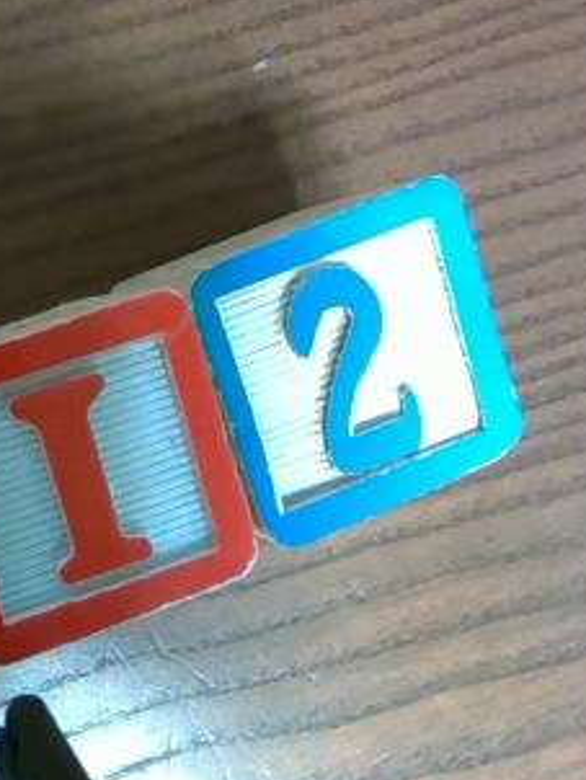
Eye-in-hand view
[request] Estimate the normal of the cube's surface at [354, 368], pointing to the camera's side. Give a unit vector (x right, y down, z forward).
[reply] (0.47, 0.06, -0.88)
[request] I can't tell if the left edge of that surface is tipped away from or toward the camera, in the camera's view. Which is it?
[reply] toward
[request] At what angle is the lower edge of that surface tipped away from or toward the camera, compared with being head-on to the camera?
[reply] 2 degrees away
